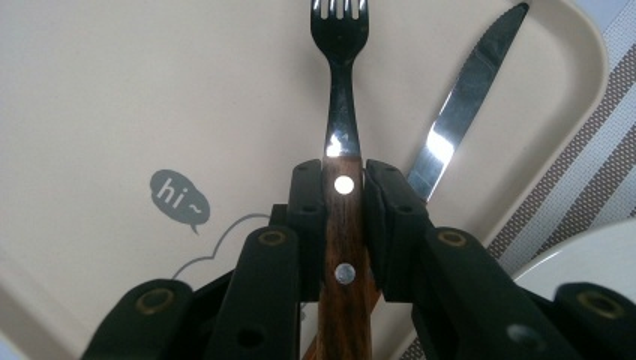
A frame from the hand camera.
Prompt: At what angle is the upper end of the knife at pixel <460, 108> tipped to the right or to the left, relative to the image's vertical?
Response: to the right by 28°

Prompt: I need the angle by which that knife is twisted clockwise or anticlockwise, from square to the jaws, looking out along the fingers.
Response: clockwise by 31°

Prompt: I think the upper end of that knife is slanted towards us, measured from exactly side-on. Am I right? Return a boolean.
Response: false

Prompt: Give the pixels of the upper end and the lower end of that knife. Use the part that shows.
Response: <516, 1> and <414, 194>

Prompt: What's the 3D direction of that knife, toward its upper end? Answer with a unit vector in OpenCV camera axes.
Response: (0.48, -0.87, 0.07)

